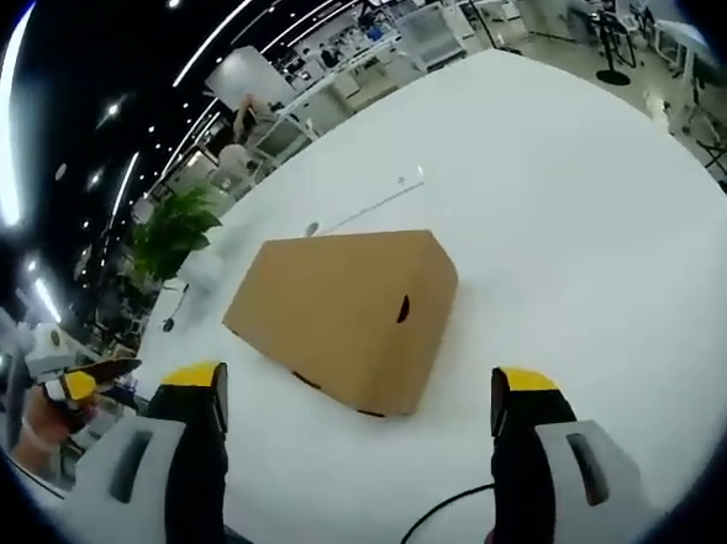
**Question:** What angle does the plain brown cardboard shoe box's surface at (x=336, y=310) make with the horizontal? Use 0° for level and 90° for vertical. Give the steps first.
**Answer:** Normal (right, down, forward): (-0.56, -0.52, -0.65)
Up: (-0.55, -0.50, -0.67)
Result: 1°

